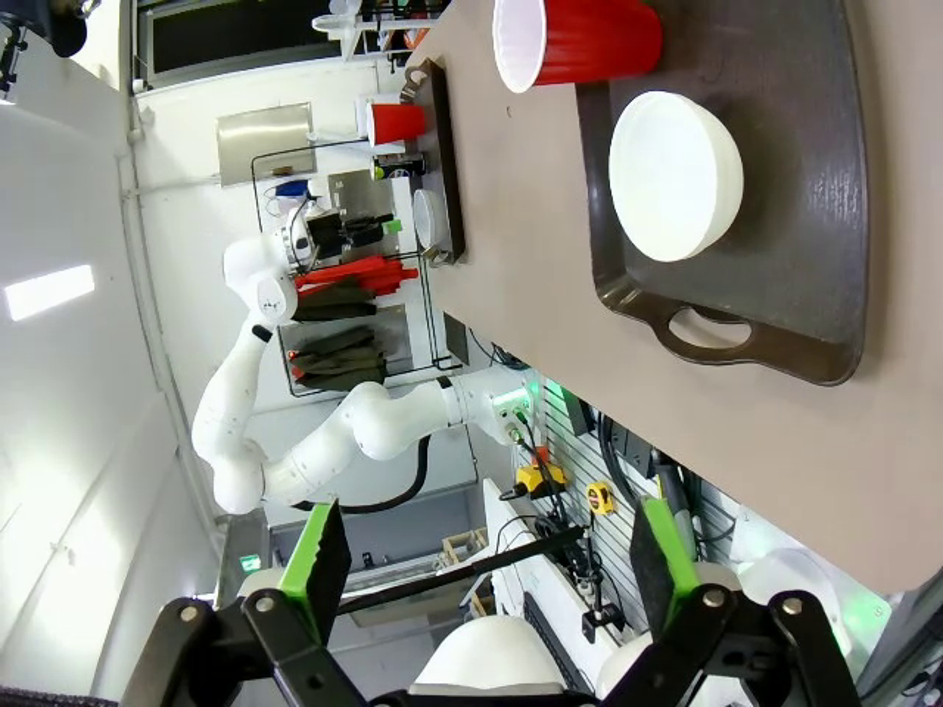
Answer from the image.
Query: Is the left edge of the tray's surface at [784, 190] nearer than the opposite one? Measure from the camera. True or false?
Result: false
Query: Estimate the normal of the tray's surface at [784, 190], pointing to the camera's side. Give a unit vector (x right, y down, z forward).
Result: [-0.94, 0.20, -0.27]
